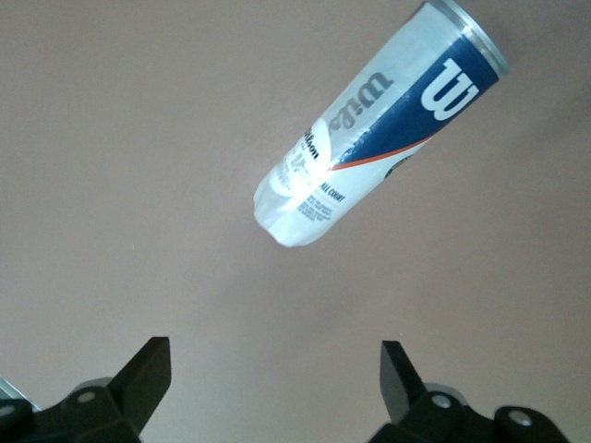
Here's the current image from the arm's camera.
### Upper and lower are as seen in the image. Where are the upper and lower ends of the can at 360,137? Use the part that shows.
476,21 and 266,232

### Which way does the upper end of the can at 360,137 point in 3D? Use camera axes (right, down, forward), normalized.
(0.63, -0.61, -0.47)

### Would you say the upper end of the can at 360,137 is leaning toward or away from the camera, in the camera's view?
toward

